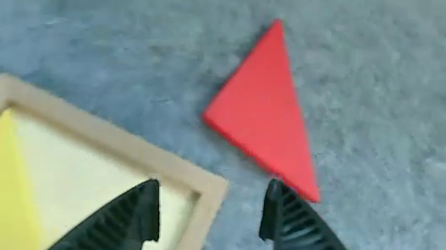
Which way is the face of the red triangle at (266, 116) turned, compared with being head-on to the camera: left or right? Right.
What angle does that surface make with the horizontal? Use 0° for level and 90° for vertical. 2°.
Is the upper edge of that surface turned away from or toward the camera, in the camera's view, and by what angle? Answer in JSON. {"direction": "away", "degrees": 16}
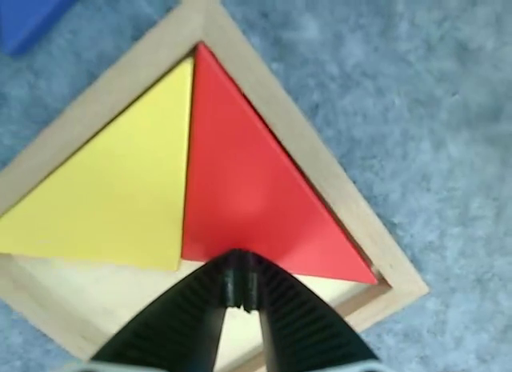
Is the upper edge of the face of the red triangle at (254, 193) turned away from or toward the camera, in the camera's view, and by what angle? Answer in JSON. {"direction": "toward", "degrees": 24}
